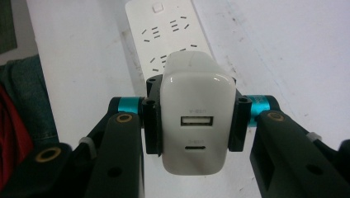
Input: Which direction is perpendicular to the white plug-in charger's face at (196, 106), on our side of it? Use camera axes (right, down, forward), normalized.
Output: [-0.02, 0.39, -0.92]
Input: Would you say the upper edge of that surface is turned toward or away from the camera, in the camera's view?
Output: toward
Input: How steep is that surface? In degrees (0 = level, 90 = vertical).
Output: 34 deg
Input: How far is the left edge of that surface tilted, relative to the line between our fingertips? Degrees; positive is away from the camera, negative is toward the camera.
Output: 2
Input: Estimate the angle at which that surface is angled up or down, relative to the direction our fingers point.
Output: down by 5 deg
